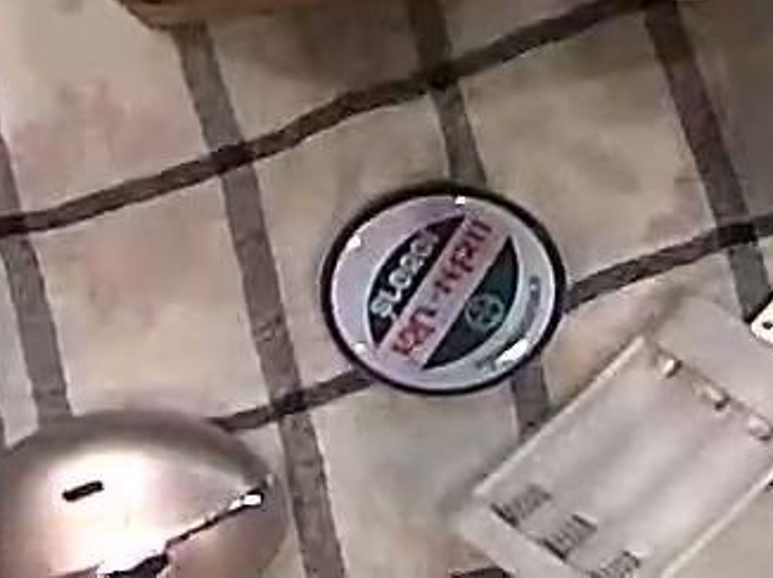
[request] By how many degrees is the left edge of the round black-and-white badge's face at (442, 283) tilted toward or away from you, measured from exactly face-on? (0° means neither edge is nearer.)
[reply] toward by 3 degrees
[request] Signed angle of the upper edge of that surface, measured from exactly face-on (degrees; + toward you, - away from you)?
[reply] 4
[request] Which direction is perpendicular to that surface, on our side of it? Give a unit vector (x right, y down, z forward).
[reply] [0.02, 0.07, -1.00]
